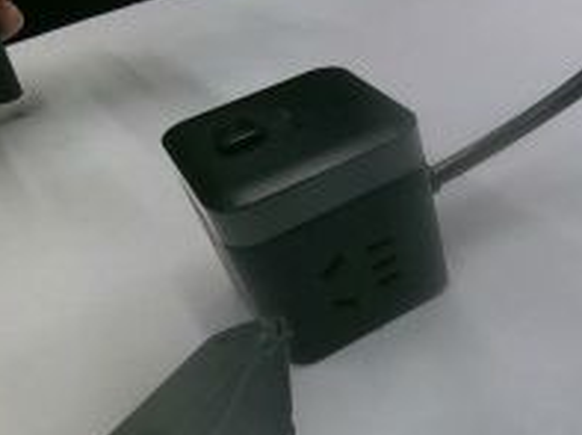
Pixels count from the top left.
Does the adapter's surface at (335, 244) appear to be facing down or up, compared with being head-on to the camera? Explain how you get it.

Normal (right, down, forward): [0.35, 0.42, -0.84]
Result: Down.

